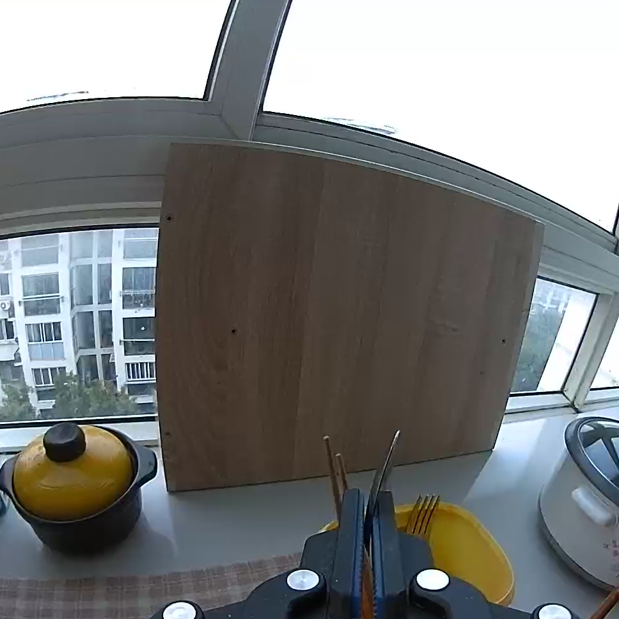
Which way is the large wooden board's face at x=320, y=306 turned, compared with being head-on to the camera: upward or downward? Downward.
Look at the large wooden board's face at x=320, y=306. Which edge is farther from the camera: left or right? The right edge.
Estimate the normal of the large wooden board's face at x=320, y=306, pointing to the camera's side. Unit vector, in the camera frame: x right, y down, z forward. (0.32, 0.19, -0.93)
